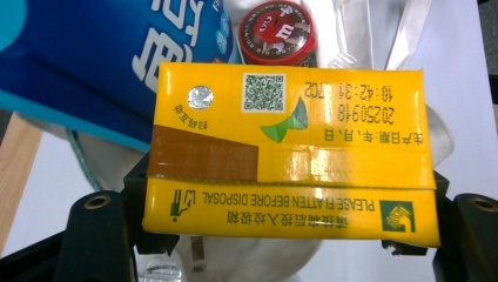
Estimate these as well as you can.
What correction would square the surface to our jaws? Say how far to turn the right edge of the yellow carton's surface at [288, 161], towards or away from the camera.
Turn it 1 degree away from the camera.
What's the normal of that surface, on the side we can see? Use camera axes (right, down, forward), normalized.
[-0.02, -0.21, -0.98]
